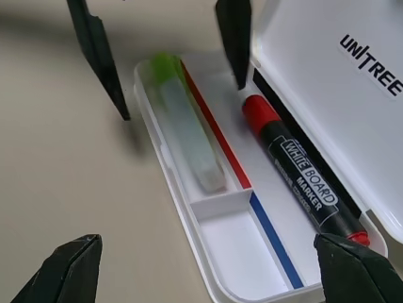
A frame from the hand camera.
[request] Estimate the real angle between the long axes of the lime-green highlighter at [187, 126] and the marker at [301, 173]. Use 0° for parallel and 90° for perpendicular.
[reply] 6 degrees
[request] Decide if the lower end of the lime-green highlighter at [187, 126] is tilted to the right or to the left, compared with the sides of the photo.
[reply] Right
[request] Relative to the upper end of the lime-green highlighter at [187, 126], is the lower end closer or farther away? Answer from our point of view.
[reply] Closer
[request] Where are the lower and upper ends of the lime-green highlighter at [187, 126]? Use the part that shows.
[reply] [214, 192] and [157, 54]
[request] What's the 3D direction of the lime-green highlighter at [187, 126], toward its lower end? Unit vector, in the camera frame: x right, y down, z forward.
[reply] [0.32, 0.73, -0.61]
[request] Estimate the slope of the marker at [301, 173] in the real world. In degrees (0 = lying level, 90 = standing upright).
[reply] 0 degrees
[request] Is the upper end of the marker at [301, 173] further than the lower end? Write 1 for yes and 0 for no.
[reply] 1
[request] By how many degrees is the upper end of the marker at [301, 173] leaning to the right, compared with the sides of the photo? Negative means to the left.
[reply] -34
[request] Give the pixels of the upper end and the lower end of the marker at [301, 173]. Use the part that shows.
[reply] [249, 96] and [355, 252]
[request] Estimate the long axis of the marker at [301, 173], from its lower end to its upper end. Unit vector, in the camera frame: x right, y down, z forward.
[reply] [-0.33, -0.66, 0.67]
